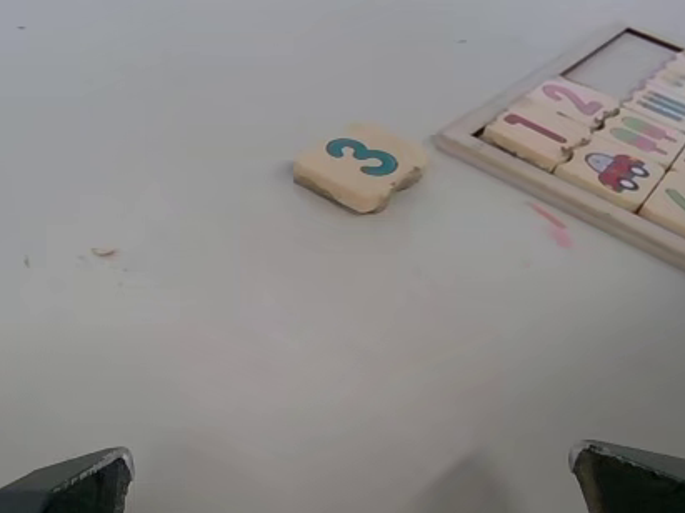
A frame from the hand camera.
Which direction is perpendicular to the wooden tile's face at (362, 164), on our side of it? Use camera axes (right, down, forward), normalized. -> x=0.18, y=-0.78, z=-0.60
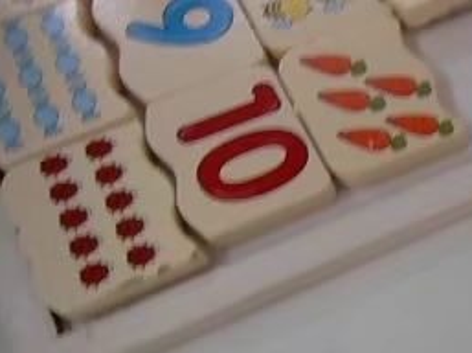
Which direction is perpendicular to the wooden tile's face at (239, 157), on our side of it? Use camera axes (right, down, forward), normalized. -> x=-0.35, y=-0.60, z=-0.72
